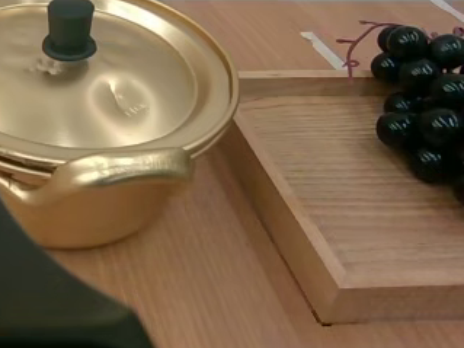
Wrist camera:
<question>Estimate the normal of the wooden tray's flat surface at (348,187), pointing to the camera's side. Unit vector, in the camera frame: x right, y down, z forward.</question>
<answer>(0.26, -0.72, -0.64)</answer>
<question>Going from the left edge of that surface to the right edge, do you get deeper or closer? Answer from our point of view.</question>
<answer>deeper</answer>
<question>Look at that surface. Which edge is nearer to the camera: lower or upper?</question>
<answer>the lower edge</answer>
